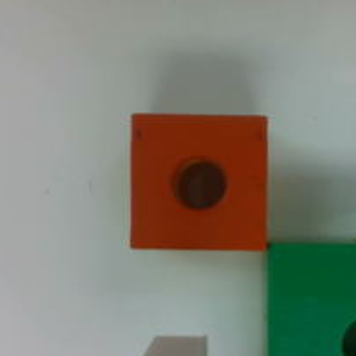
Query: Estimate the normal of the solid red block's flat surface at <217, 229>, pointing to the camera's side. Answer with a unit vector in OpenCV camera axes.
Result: [-0.09, -0.10, -0.99]
